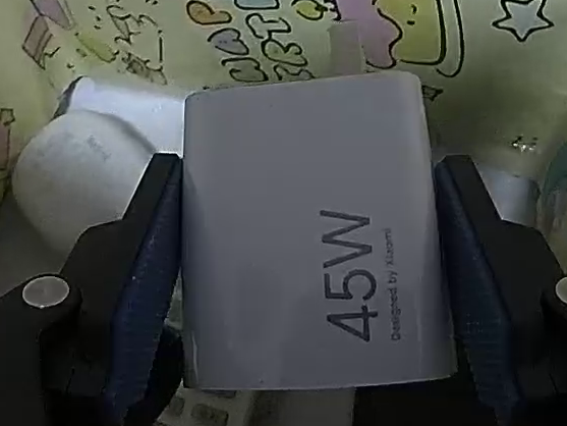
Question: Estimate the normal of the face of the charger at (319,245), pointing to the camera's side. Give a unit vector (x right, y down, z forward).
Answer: (-0.21, -0.19, -0.96)

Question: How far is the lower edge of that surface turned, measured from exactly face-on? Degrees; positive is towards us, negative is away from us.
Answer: 8

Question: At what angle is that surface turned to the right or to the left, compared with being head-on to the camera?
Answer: To the left by 9 degrees.

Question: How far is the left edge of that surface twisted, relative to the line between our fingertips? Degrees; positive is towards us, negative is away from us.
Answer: -10

